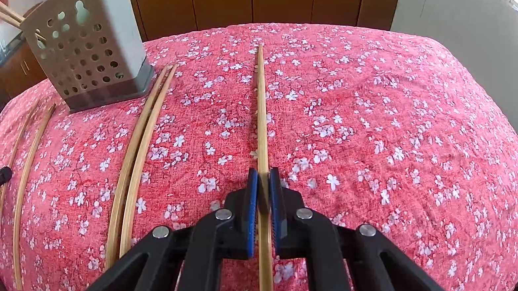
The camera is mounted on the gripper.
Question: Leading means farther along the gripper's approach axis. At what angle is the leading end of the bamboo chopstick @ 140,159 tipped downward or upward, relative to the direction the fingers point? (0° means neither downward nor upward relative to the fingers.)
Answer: up by 35°

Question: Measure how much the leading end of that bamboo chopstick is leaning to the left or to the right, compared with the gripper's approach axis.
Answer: left by 5°

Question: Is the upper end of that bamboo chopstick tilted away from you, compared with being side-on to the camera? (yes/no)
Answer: yes

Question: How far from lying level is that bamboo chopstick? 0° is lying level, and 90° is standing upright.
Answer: 0°

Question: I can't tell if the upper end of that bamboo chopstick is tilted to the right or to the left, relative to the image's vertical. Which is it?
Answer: right

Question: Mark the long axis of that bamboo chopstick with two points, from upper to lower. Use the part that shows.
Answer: 174,65 and 124,257

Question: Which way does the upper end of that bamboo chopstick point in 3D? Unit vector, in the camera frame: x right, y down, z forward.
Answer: (-0.06, -0.82, 0.57)

